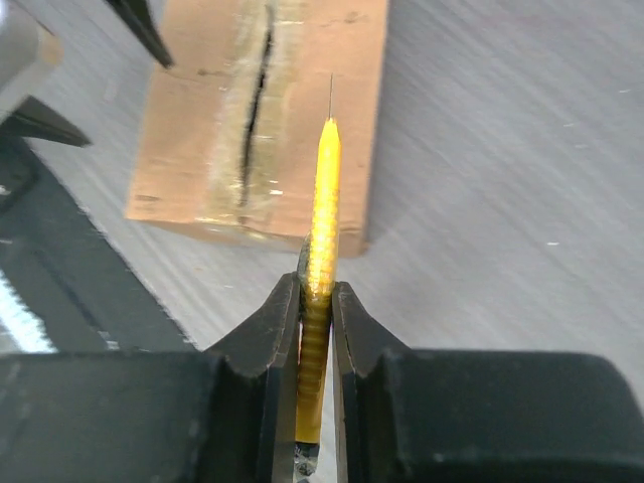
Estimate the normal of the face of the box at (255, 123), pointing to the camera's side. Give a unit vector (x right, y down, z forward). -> (-0.16, -0.16, -0.97)
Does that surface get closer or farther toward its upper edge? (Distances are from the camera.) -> Farther
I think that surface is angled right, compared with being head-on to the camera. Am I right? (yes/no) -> No
